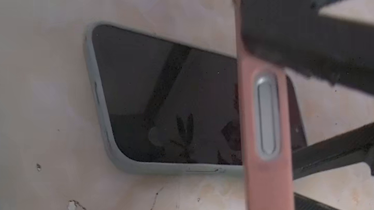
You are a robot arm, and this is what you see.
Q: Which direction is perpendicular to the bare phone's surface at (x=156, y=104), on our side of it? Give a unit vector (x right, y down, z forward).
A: [0.48, -0.52, -0.71]
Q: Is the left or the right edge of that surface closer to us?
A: Left.
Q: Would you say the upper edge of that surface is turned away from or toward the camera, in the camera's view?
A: Away.
